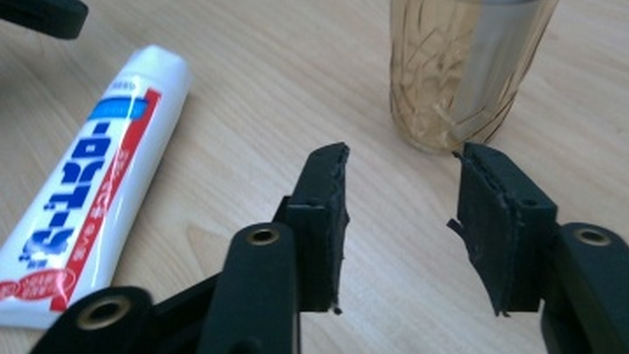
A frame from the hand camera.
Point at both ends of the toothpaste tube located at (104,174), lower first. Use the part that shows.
(22,327) and (169,51)
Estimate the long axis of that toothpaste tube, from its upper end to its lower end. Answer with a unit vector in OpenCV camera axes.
(-0.20, 0.89, -0.40)
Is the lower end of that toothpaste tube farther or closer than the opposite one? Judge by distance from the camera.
Closer
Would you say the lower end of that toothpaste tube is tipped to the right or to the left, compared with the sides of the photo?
Left
